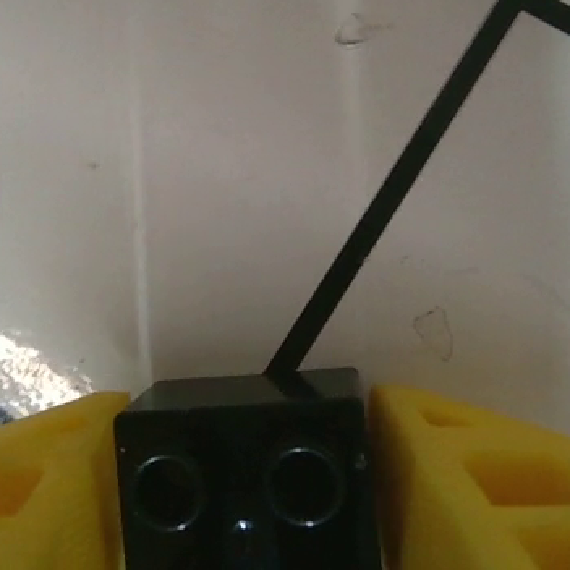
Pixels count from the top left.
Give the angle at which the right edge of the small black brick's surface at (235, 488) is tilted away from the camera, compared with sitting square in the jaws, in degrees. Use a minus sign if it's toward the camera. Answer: -4
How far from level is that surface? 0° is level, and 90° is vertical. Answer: 6 degrees
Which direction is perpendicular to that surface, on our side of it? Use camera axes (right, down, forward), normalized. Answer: [-0.01, 0.00, -1.00]
